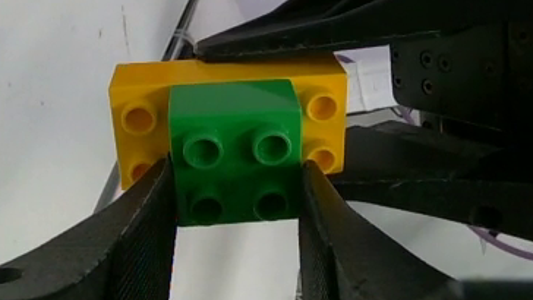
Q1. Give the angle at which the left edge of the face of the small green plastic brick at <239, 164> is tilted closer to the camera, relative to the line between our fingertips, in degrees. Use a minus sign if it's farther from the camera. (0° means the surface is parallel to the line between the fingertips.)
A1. 7

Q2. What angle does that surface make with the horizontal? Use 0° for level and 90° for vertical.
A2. 68°

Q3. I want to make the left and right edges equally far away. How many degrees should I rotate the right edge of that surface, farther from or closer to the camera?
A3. turn it closer to the camera by 5°

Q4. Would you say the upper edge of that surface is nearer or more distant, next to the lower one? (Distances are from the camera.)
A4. nearer

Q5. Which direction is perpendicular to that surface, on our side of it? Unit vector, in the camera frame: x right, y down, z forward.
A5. [0.12, 0.38, -0.92]

